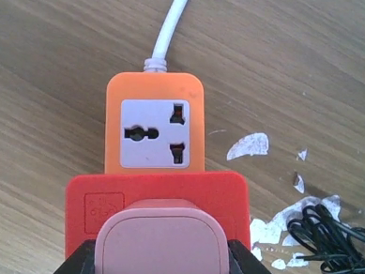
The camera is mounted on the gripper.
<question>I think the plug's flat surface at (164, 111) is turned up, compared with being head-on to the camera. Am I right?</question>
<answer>Yes.</answer>
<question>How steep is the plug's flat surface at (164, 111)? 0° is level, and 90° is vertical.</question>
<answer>8 degrees.</answer>
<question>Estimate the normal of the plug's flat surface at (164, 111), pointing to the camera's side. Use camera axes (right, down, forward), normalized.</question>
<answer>(0.08, -0.24, -0.97)</answer>
